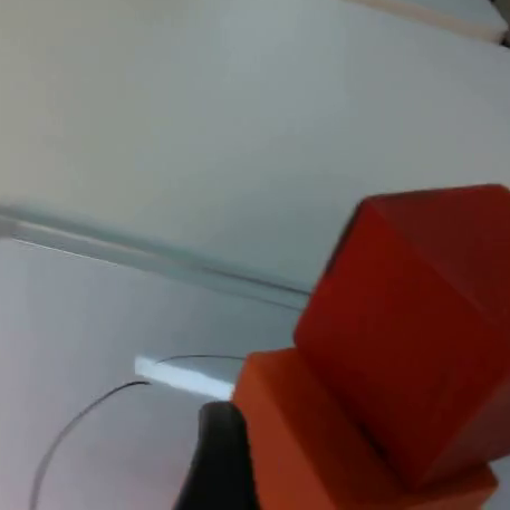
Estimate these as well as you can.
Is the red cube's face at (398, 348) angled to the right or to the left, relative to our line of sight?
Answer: Left
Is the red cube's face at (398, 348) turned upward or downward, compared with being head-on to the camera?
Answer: Down
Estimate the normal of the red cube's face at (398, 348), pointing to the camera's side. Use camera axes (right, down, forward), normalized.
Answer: (-0.78, 0.09, -0.62)
